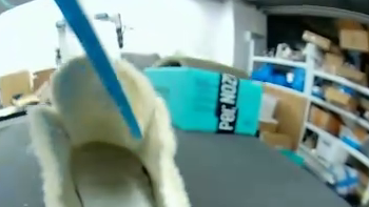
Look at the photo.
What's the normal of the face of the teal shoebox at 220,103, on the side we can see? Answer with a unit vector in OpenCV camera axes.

x=0.44, y=0.15, z=-0.89

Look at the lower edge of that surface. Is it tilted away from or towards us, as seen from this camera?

away from us

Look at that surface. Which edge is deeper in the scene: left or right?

the right edge

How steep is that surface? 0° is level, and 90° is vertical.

90 degrees

